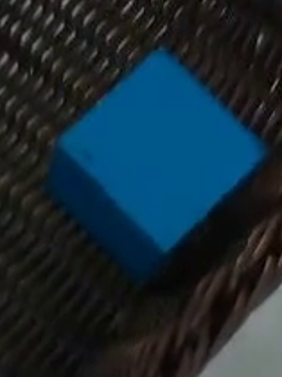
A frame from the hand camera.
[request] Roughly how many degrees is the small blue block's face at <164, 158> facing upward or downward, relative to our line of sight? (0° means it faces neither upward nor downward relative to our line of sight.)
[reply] 19 degrees up
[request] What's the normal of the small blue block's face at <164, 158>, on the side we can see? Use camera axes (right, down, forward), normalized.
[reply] (0.08, -0.30, -0.95)
